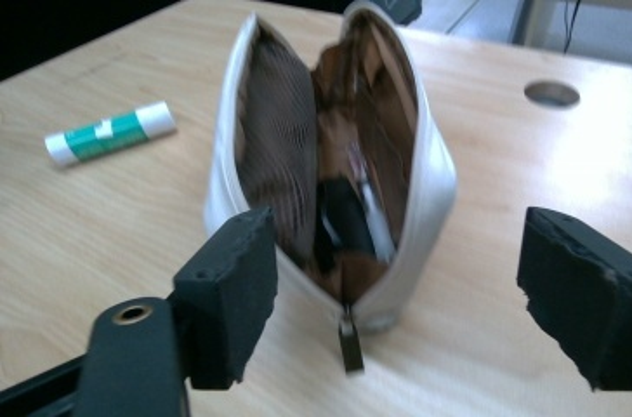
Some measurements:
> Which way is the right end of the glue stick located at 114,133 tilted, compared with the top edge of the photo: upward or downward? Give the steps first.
Ends: right 171,115; left 49,154
Result: Up.
